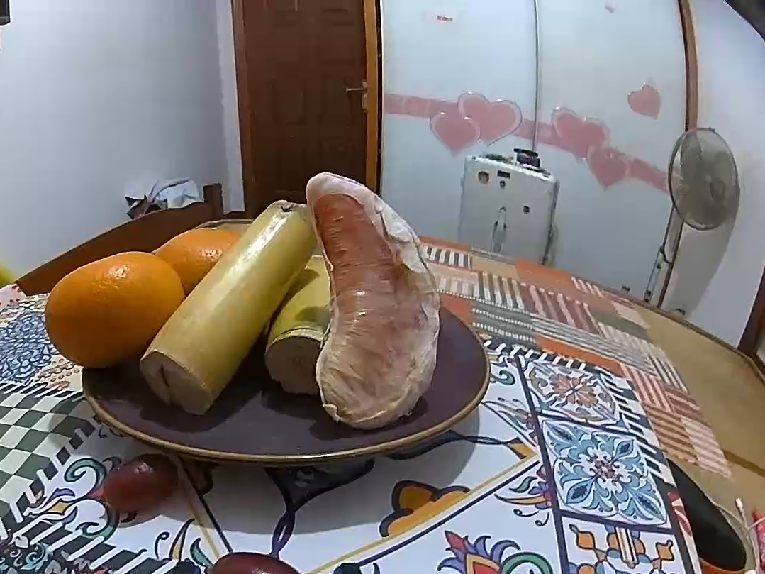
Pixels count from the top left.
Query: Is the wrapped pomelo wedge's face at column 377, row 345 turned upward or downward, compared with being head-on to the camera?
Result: upward
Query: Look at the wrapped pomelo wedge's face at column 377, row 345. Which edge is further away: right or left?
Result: the right edge
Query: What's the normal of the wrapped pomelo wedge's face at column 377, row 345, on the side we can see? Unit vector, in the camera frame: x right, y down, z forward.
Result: x=0.28, y=-0.33, z=-0.90
